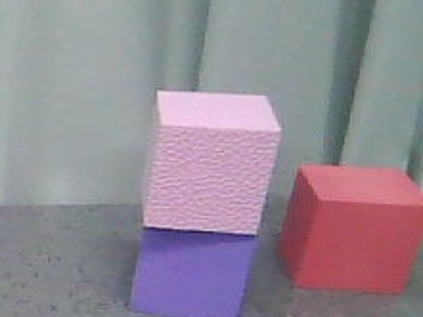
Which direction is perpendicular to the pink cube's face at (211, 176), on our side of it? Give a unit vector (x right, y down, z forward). [0.05, 0.35, -0.94]
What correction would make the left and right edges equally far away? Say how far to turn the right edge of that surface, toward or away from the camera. turn it toward the camera by 3°
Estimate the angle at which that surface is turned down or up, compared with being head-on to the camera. down by 21°
